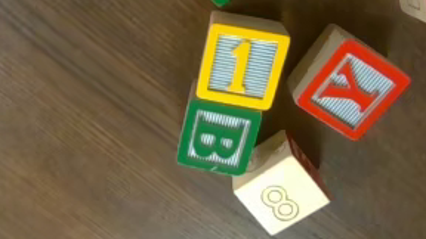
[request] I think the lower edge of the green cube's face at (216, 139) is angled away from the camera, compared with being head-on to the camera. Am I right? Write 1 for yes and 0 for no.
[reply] 1
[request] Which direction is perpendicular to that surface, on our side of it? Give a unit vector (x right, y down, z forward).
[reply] x=-0.05, y=0.36, z=-0.93
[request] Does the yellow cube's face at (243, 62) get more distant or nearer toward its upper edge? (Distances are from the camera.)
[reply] nearer
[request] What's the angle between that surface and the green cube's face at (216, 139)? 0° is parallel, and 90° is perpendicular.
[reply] 3 degrees
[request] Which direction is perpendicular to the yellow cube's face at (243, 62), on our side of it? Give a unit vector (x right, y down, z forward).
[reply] x=0.01, y=0.34, z=-0.94
